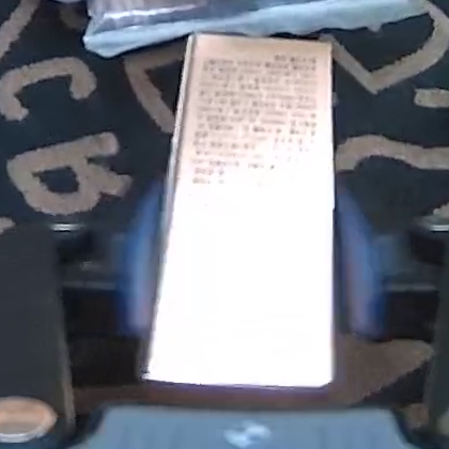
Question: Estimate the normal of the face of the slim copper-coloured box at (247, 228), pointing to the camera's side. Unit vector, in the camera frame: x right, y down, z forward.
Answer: (-0.02, -0.57, -0.82)

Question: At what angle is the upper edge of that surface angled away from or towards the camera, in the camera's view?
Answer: 35° away

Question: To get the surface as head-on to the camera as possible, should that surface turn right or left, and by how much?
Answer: 0°

